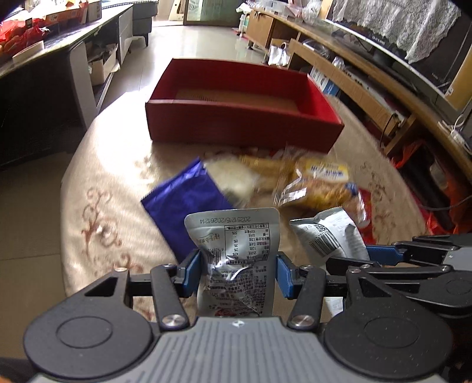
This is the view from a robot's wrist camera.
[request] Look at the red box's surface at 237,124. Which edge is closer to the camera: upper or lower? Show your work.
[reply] Normal (right, down, forward): x=0.07, y=0.81, z=-0.58
Result: upper
